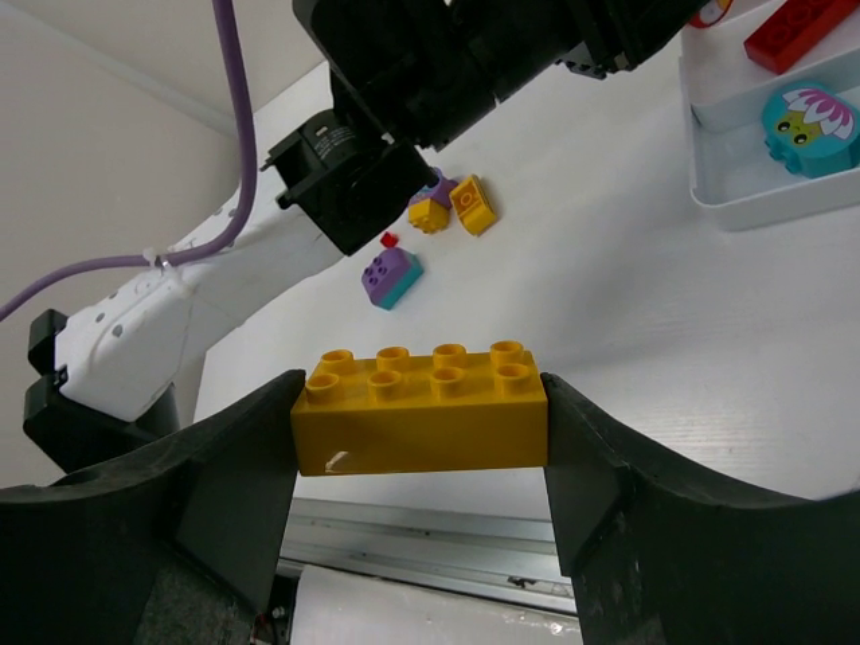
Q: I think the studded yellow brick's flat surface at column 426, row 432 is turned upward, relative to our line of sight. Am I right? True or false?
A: false
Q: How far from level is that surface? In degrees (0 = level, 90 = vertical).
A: 54 degrees
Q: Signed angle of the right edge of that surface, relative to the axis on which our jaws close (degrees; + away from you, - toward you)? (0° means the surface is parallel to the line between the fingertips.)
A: 0
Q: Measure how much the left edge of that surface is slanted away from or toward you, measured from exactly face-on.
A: 2 degrees away from me
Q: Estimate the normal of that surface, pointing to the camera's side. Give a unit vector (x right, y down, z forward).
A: [-0.03, 0.36, -0.93]
